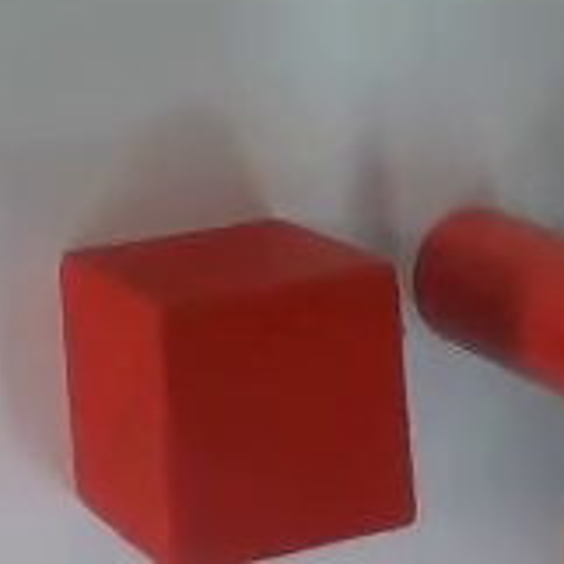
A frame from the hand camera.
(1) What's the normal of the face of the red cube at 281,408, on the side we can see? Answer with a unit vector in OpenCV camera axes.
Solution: x=0.45, y=0.20, z=-0.87
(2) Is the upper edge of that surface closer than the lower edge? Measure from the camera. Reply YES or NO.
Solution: YES
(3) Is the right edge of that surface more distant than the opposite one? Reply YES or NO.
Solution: YES
